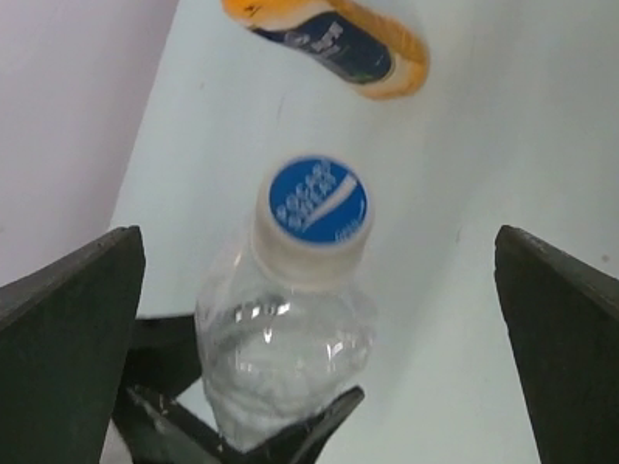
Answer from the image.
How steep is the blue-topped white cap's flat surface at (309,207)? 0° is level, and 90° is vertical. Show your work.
Normal (right, down, forward): (0.13, -0.35, -0.93)
Up: (-0.65, -0.15, -0.74)
Result: 49 deg
